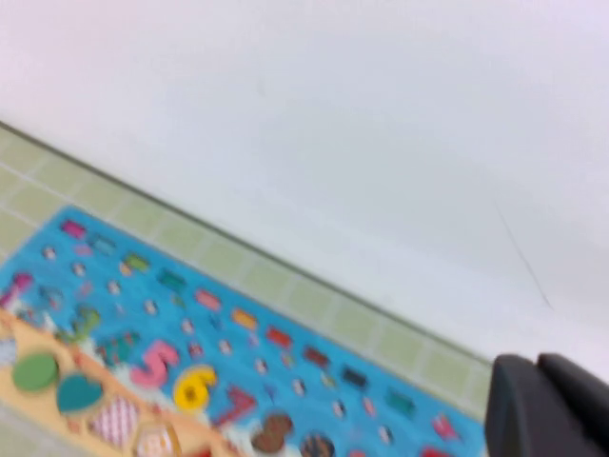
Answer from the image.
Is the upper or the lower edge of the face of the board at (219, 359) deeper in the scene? upper
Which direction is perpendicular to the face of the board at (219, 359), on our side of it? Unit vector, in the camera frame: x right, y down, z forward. x=0.20, y=-0.55, z=-0.81
